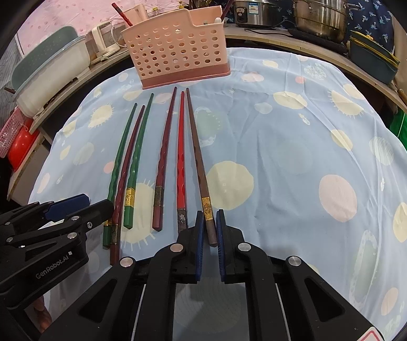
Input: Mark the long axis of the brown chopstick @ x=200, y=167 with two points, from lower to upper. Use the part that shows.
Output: x=214, y=247 and x=187, y=88
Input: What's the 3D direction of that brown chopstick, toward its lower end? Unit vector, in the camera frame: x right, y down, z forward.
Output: x=0.15, y=0.79, z=-0.59
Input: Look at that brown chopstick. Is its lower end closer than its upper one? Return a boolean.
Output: True
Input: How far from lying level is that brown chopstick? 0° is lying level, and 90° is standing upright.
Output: 1°.
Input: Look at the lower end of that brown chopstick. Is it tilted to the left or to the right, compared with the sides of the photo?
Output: Right.
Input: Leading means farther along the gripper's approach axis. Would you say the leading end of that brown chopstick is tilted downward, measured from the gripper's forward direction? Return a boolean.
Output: False
